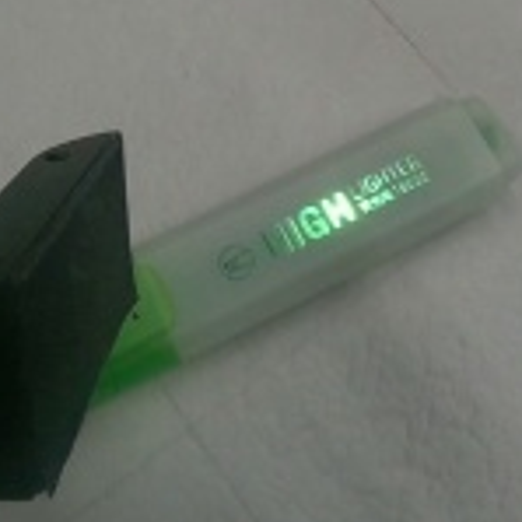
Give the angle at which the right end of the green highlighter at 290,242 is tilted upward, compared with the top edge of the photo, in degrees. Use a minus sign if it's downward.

30

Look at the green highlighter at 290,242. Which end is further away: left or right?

Right.

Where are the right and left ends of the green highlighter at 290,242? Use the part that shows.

498,124 and 71,366

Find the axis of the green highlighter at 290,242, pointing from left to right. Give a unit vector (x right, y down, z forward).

x=0.86, y=-0.48, z=0.14

